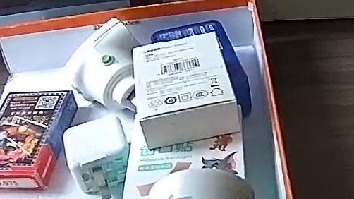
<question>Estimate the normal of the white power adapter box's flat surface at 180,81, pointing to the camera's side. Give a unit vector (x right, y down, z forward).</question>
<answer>(-0.18, -0.75, -0.63)</answer>
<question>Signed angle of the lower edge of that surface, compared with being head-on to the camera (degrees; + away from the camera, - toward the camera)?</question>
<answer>-52</answer>
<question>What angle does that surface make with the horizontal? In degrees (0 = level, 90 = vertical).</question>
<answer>2 degrees</answer>
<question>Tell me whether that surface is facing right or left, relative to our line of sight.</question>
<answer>left</answer>
